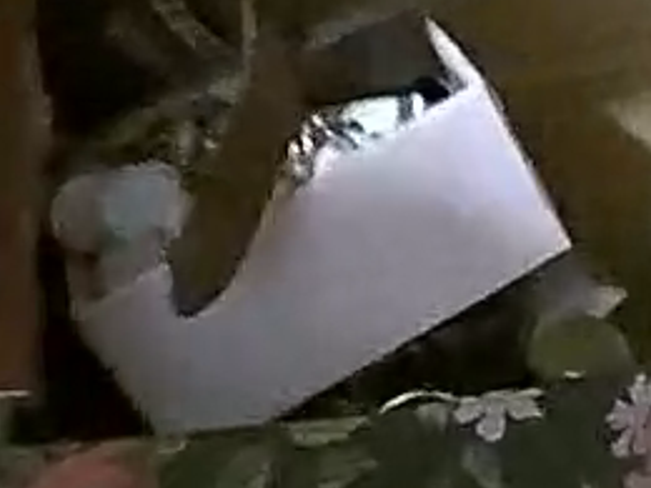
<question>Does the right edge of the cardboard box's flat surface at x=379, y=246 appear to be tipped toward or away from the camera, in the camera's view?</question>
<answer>Away from the camera</answer>
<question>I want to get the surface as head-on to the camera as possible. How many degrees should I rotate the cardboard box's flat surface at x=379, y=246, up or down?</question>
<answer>Turn it 24° up</answer>
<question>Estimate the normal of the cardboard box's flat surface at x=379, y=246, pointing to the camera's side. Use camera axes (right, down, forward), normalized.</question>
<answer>x=0.25, y=0.39, z=-0.88</answer>
